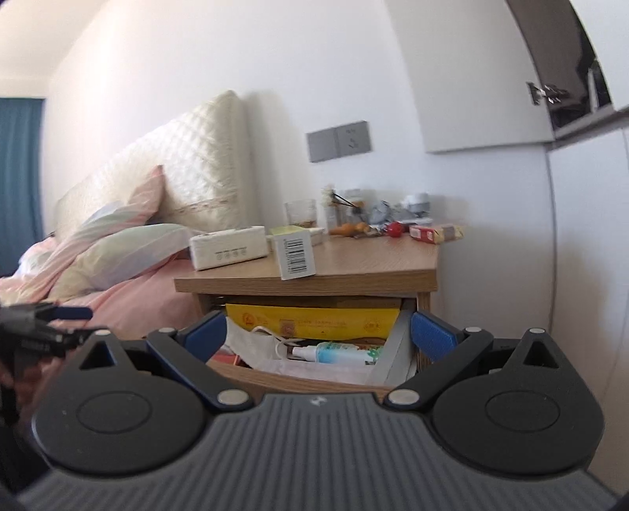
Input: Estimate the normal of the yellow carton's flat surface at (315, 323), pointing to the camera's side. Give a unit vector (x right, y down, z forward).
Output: [-0.33, 0.16, -0.93]
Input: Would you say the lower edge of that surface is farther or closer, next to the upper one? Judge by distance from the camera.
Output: farther
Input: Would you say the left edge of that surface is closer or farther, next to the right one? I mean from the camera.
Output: farther
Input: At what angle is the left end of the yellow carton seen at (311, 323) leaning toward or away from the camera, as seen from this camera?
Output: away by 22°
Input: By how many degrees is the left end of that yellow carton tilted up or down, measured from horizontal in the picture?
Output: up by 4°
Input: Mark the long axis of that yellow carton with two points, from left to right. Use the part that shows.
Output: (225, 315) and (398, 326)
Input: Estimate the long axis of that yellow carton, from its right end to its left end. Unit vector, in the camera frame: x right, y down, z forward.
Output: [-0.94, 0.02, 0.34]
